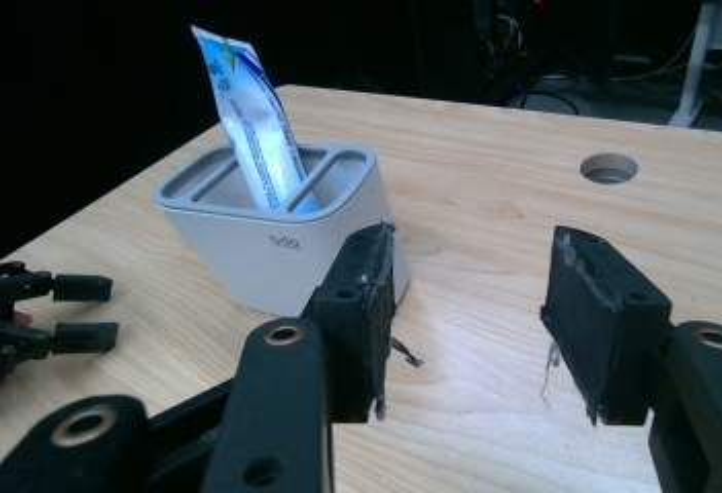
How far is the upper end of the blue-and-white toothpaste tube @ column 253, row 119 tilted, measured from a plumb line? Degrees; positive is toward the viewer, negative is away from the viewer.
-31
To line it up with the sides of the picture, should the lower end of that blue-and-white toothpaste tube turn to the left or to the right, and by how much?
turn it 21° to the left
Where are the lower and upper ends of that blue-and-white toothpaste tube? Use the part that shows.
column 287, row 204 and column 215, row 22
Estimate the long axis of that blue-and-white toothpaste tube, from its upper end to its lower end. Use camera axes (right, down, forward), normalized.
(0.34, 0.93, 0.14)
